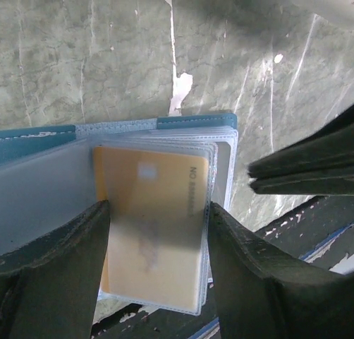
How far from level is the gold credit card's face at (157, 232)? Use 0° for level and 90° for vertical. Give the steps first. Normal (right, down, forward): [-0.17, 0.32, -0.93]
Up: [0.59, 0.31, -0.75]
Result: 46 degrees.
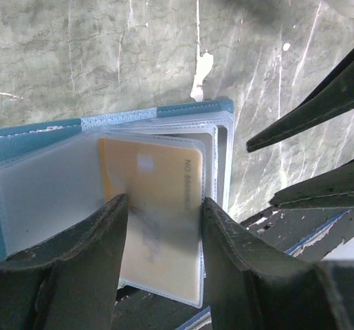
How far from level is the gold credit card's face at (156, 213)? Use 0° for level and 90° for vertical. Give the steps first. Normal (right, down, forward): [-0.41, 0.31, -0.86]
Up: [0.60, 0.28, -0.75]
Result: 61 degrees.
